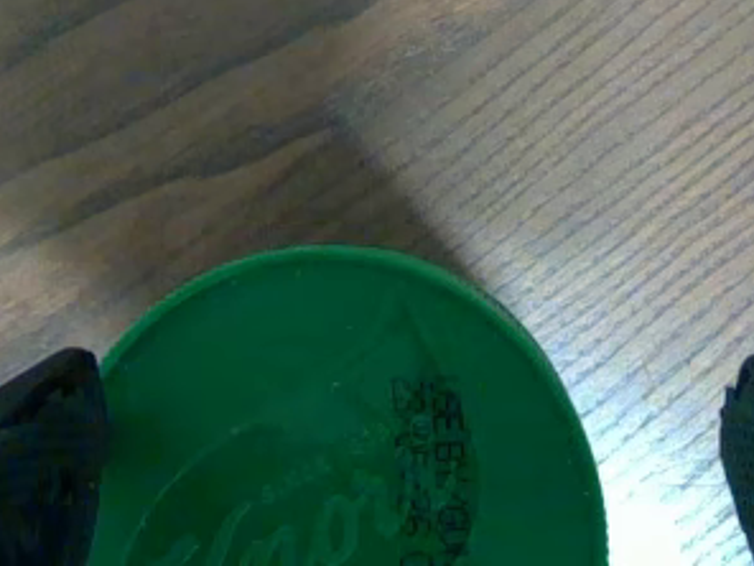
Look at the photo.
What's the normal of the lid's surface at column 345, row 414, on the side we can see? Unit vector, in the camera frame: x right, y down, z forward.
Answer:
(-0.03, 0.01, -1.00)
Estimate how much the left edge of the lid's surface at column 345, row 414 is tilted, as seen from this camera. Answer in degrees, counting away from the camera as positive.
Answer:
4
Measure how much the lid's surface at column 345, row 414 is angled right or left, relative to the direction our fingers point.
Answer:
0 degrees.
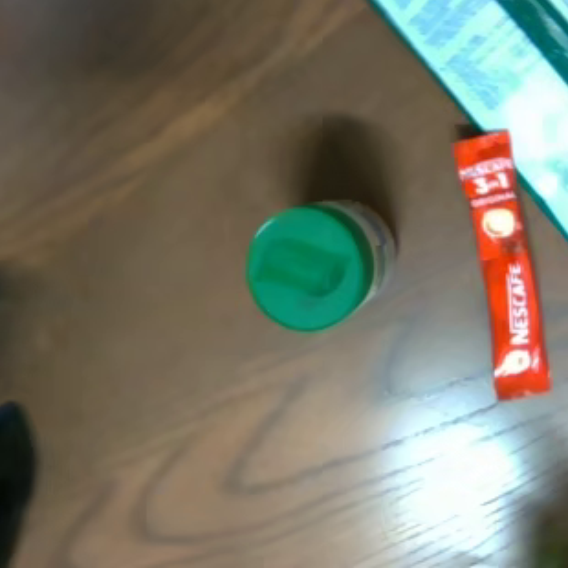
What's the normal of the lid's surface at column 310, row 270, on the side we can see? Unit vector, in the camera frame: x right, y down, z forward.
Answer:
(-0.38, 0.16, -0.91)
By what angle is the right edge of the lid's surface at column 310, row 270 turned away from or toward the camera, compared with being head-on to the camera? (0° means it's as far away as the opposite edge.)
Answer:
20 degrees toward.
